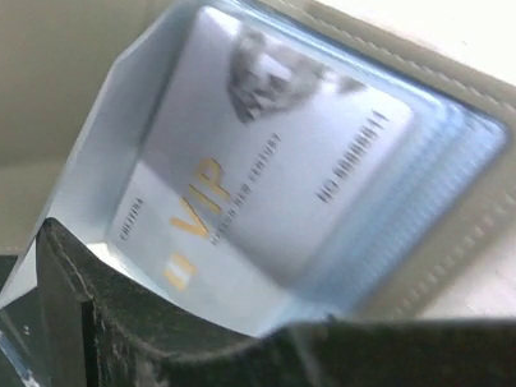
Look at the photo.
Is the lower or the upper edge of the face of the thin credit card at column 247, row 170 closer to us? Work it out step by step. Normal (right, down, forward): [-0.29, 0.31, -0.90]
Result: the upper edge
